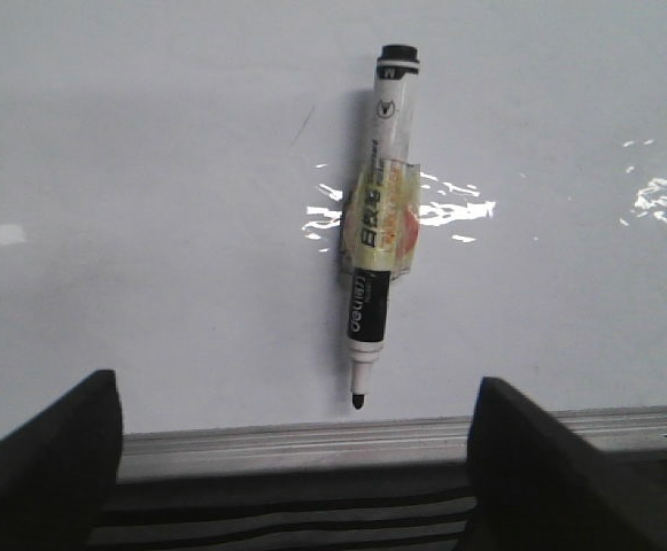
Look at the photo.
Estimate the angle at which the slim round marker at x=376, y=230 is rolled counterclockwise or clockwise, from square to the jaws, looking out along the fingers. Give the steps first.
Ends: upper x=397, y=44; lower x=356, y=408
Axis, lower to upper (right, down, forward): [0.10, -0.97, -0.22]
Fingers: [-0.07, -0.39, 0.92]
Result: Clockwise by 3 degrees.
